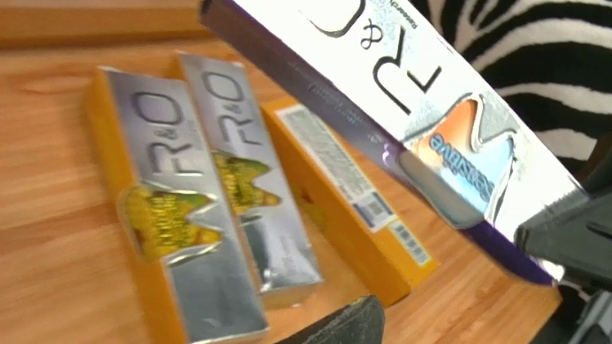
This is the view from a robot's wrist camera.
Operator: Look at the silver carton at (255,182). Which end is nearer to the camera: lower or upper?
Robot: Lower
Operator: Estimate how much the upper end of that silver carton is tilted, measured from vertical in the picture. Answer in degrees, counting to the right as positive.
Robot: -19
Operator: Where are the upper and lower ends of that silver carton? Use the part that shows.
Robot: (209,47) and (298,303)
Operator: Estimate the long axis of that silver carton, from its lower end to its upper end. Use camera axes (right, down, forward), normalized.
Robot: [-0.28, -0.85, 0.45]
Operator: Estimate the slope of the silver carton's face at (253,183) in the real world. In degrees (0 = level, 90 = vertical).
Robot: 0 degrees
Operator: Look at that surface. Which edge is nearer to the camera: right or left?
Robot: Left
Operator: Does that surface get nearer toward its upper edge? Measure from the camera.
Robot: No
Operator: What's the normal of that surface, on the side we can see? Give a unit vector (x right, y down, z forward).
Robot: [0.48, -0.53, -0.70]
